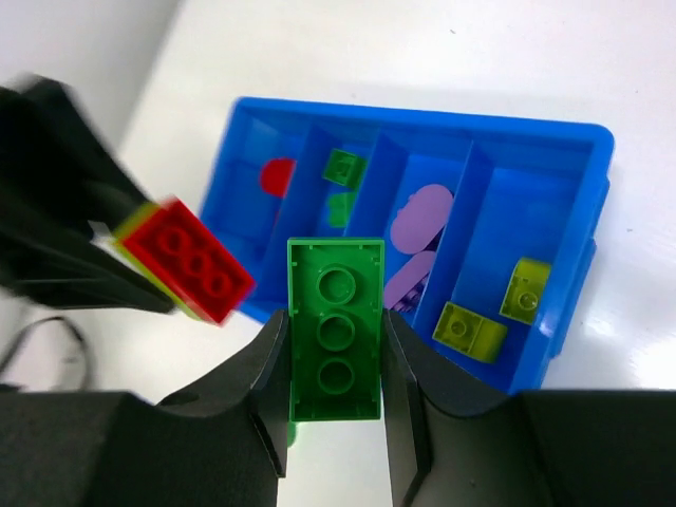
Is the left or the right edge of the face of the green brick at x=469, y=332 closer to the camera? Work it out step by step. Normal (right, down, forward): x=-0.49, y=-0.18, z=-0.85
Result: Right
